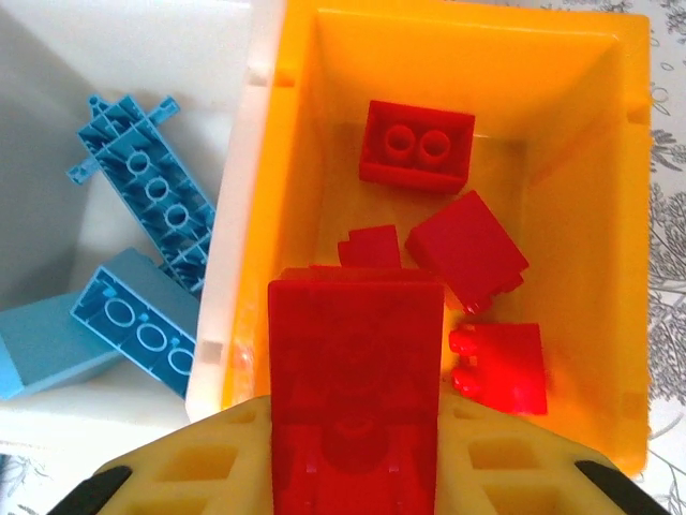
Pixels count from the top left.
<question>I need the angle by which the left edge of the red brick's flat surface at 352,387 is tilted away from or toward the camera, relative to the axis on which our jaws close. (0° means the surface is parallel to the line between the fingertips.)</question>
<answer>0°.</answer>
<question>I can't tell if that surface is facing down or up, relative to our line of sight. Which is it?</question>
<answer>Down.</answer>
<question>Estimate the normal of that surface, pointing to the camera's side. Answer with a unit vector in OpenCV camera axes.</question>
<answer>(-0.01, 0.13, -0.99)</answer>
